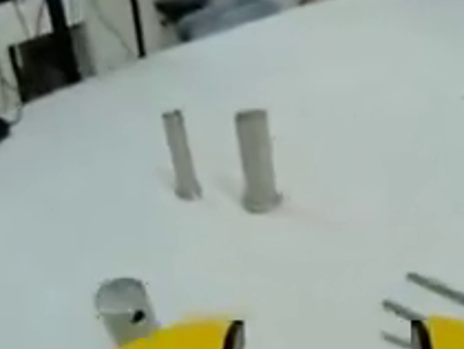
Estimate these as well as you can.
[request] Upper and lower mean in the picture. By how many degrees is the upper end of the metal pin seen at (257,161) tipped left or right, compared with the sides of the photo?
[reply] 8 degrees left
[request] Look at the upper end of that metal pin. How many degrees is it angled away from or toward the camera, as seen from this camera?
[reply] 28 degrees toward
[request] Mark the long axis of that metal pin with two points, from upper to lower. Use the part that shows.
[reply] (250,110) and (264,212)
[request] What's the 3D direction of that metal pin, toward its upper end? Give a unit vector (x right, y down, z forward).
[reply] [-0.14, -0.86, -0.49]
